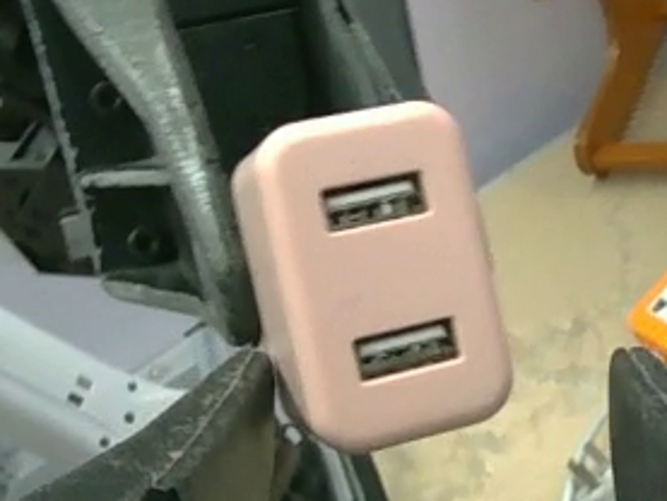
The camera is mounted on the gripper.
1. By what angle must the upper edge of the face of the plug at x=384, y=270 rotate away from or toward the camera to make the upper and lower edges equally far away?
Turn it away from the camera by 3 degrees.
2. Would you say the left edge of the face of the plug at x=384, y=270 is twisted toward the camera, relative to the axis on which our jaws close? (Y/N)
Y
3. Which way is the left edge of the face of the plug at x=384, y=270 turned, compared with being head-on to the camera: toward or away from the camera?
Toward the camera.
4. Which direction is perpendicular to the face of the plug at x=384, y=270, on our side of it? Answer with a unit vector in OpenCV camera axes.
(0.10, 0.03, -0.99)
